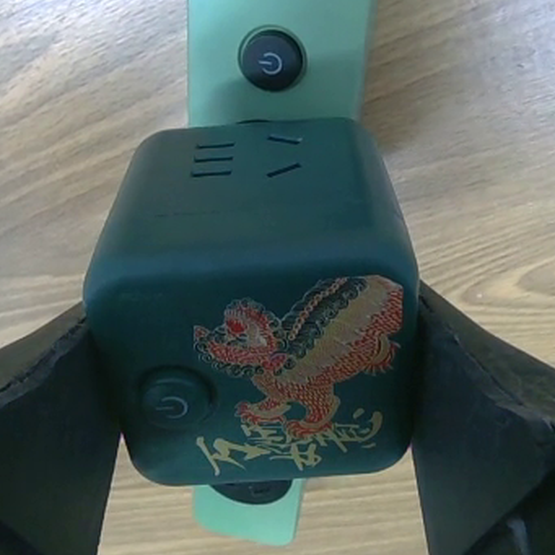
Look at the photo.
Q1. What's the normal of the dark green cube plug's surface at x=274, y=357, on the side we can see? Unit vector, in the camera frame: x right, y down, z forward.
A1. [-0.01, 0.56, -0.83]

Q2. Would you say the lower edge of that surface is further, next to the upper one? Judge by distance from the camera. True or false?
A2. true

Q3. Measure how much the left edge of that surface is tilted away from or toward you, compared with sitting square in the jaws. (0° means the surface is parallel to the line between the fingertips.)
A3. 0°

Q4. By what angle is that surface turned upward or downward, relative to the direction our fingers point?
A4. 22° up

